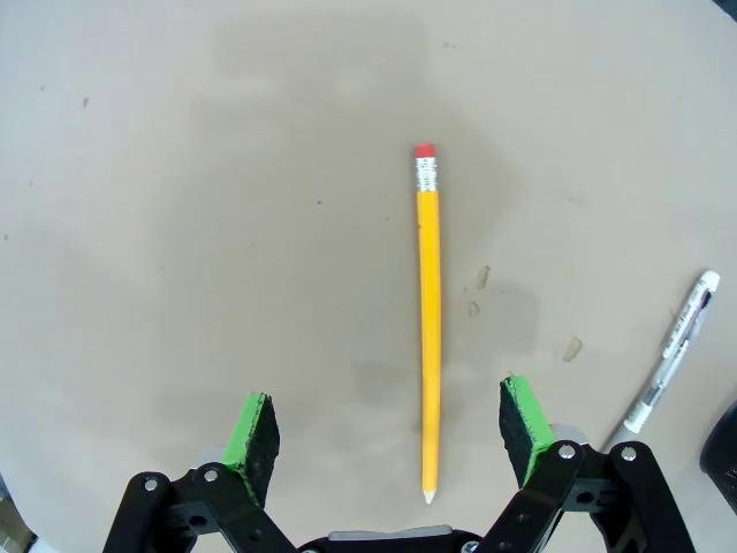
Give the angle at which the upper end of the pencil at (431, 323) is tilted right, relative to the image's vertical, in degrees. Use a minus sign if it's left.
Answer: -1
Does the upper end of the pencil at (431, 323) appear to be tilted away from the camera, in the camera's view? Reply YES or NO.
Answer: NO
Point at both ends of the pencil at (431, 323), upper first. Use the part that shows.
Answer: (425, 143) and (429, 502)
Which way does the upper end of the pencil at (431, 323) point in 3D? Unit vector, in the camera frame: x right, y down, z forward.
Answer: [-0.07, -0.95, -0.32]
